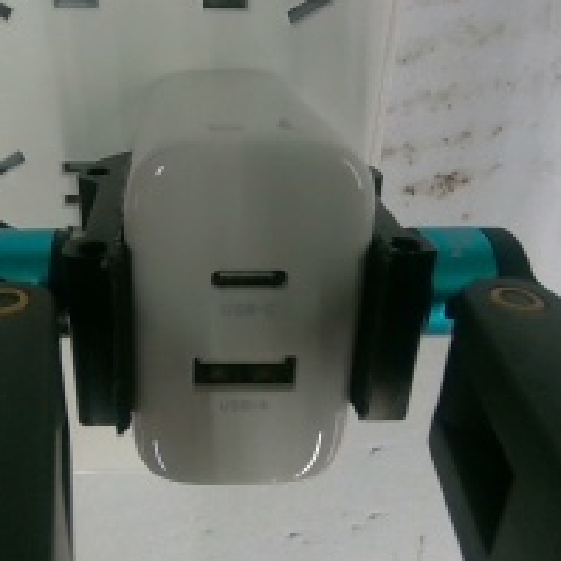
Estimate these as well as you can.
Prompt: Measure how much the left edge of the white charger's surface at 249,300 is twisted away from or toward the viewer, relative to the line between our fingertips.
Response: Toward by 2 degrees.

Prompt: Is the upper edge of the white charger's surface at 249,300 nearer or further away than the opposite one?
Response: Nearer.

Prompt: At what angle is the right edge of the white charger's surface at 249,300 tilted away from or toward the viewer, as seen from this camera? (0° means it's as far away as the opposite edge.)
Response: Away by 10 degrees.

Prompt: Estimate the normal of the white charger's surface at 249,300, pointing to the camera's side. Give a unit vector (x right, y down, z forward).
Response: x=0.21, y=0.34, z=-0.92

